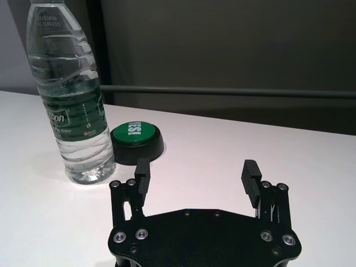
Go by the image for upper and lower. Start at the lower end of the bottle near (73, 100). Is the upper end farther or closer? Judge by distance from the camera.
Closer

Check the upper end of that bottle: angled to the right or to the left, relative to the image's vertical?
To the left

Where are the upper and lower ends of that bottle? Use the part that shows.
(46, 0) and (95, 183)

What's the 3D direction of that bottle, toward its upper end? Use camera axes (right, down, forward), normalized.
x=-0.03, y=-0.88, z=-0.47

